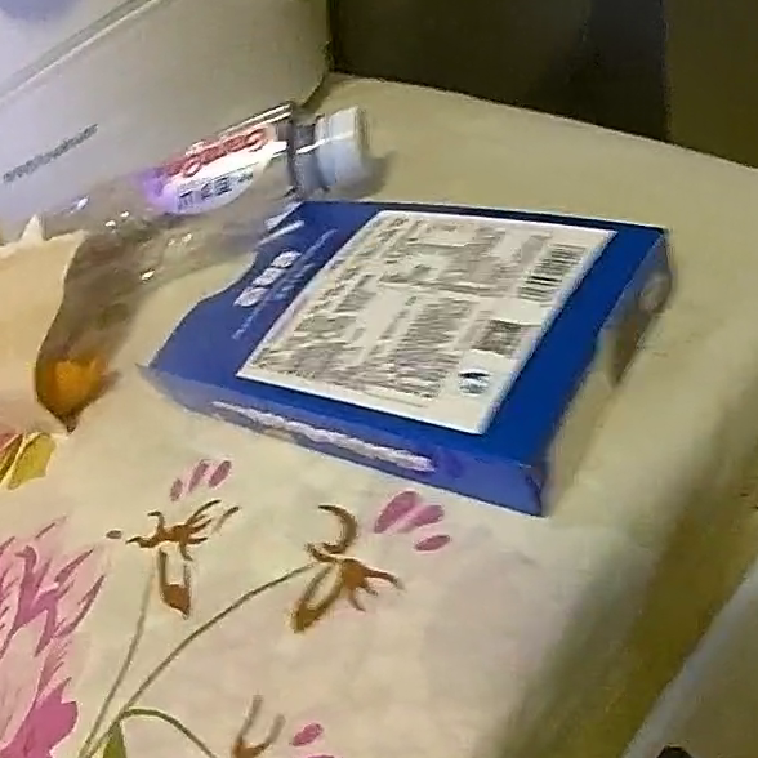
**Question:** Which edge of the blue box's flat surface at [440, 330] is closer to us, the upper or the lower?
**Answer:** lower

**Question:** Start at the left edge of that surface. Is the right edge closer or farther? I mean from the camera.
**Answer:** closer

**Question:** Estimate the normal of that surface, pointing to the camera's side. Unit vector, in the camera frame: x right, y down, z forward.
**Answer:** (-0.37, -0.66, -0.65)

